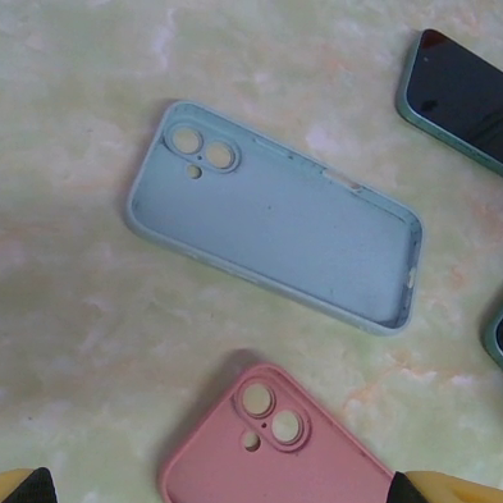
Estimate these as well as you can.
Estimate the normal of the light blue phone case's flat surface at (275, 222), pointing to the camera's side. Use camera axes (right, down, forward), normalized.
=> (0.35, -0.36, -0.86)
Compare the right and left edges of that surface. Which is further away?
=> Right
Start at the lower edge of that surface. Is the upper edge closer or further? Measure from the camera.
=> Further
